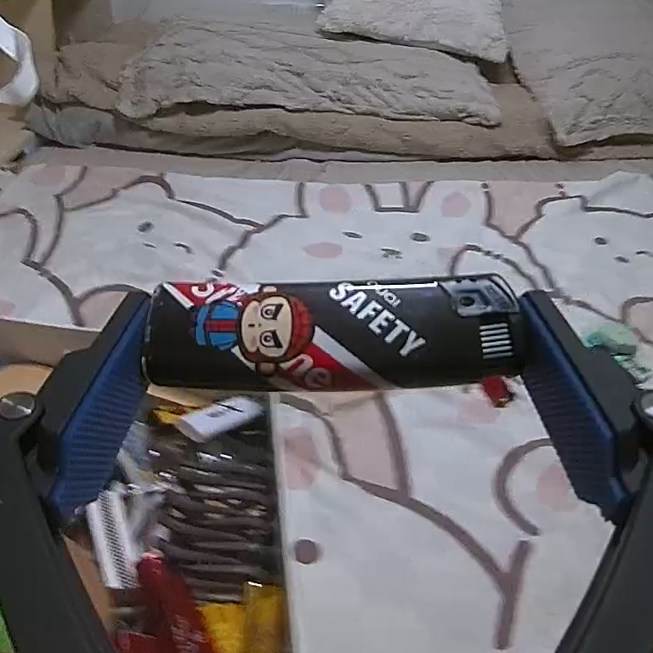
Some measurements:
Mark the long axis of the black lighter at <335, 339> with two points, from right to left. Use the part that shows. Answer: <527, 327> and <142, 334>
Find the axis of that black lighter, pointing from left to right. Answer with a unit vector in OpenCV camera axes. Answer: [1.00, -0.01, -0.02]
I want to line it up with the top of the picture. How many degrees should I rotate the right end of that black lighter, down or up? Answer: turn it 1° down
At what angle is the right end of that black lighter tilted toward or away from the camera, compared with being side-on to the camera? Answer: 0°
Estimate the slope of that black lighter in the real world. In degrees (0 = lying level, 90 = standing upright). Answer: 2°
